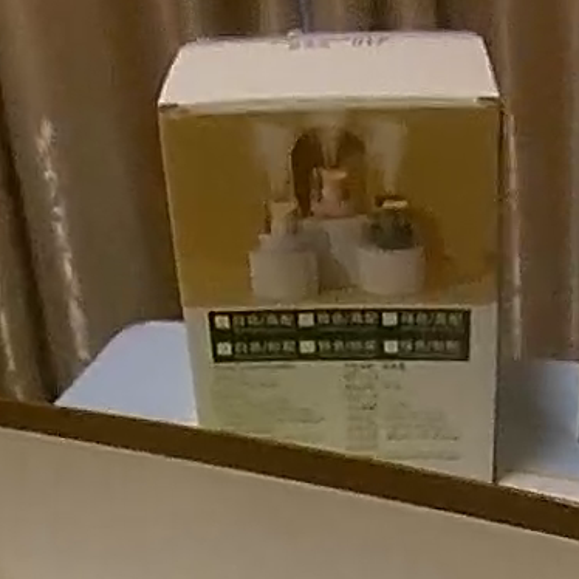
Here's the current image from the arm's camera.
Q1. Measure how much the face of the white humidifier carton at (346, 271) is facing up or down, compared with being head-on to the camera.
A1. 23 degrees down

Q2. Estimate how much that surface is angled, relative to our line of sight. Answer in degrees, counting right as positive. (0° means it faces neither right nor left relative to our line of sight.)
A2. -2

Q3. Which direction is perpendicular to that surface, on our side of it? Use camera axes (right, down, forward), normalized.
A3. (-0.07, 0.41, -0.91)

